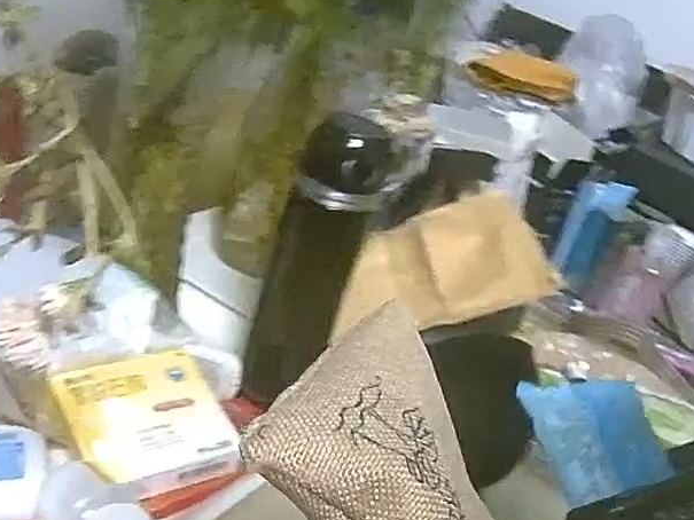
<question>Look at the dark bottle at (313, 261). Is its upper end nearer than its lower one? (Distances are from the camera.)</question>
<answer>yes</answer>
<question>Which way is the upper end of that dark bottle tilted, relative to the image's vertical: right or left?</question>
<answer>right</answer>
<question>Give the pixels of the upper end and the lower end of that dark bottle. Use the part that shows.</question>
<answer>(368, 120) and (261, 405)</answer>
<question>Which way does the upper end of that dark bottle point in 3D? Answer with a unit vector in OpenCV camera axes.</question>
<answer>(0.34, -0.85, -0.40)</answer>
